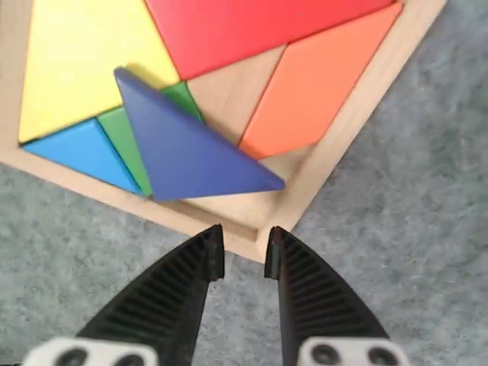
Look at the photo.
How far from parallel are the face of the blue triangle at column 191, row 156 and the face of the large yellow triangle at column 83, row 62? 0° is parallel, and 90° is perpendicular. 7 deg.
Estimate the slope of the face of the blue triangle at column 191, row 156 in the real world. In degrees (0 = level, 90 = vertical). 4 deg.
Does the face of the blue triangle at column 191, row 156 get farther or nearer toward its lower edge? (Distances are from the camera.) Farther.
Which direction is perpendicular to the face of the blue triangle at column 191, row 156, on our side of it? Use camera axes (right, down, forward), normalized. (-0.06, 0.57, -0.82)
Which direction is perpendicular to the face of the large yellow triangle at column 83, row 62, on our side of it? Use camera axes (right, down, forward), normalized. (-0.06, 0.47, -0.88)
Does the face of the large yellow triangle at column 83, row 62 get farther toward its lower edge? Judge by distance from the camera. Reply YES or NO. YES
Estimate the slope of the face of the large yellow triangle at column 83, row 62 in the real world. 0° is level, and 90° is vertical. 3 deg.
